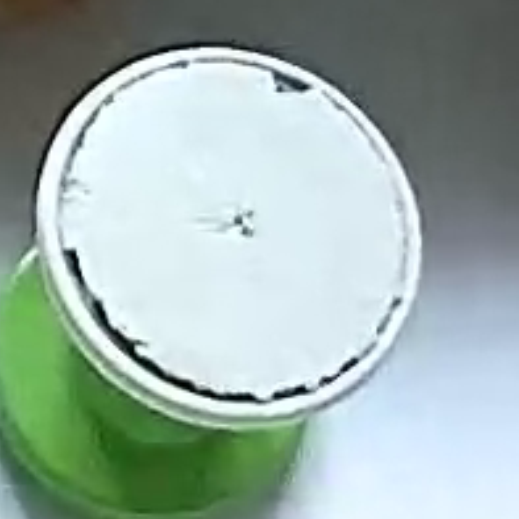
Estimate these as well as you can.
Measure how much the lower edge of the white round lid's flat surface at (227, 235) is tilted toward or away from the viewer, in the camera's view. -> 28° toward
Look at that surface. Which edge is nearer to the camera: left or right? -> Left
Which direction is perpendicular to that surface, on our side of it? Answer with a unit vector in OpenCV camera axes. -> x=0.32, y=-0.43, z=-0.85
